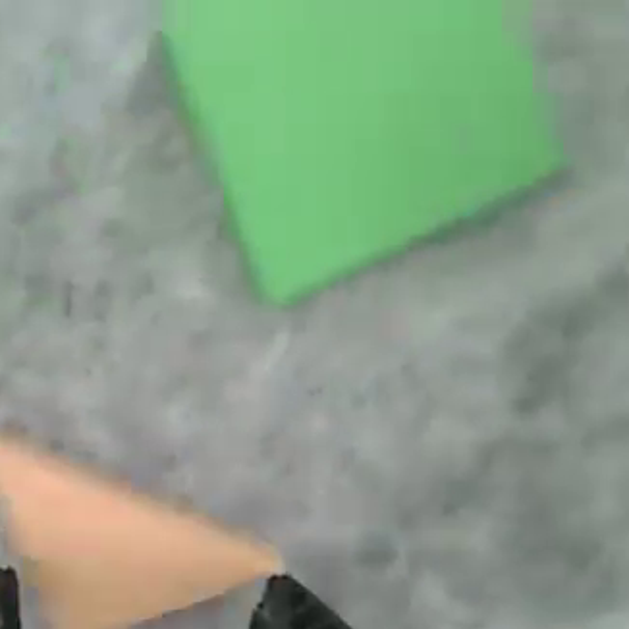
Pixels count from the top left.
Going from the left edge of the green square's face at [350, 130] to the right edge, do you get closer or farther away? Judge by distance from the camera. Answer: farther away
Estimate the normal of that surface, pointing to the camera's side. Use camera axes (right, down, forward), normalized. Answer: (0.22, 0.18, -0.96)
